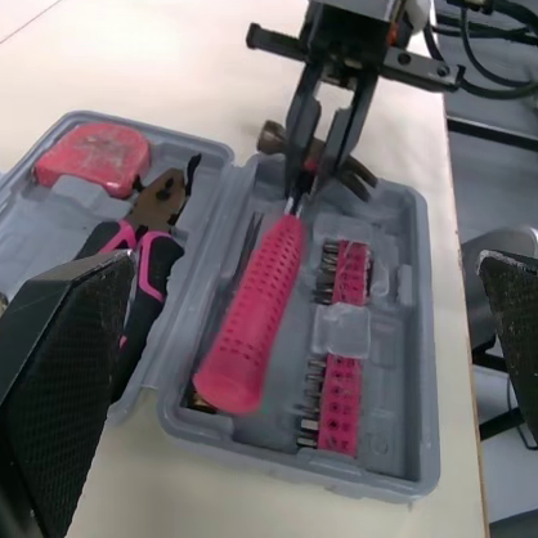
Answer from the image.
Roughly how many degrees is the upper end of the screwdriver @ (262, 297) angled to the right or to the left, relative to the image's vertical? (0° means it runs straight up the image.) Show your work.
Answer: Ends: upper (303, 190); lower (217, 409)
Result: 22° right
